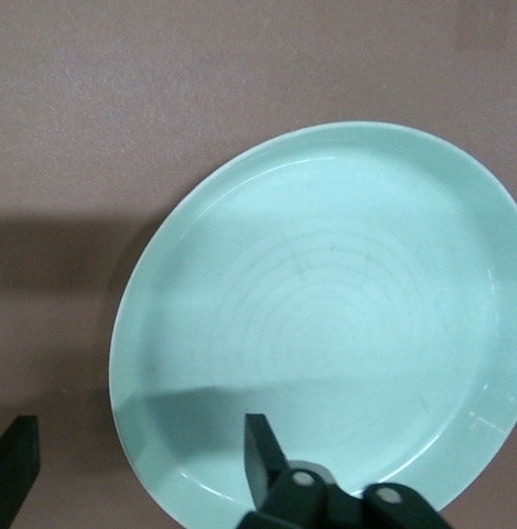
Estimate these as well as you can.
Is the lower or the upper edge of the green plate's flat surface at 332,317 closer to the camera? Upper.
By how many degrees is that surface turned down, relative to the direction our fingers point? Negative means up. 7
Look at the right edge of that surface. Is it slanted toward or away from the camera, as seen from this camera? Away.
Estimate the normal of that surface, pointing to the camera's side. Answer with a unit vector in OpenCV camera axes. x=0.35, y=0.19, z=-0.92
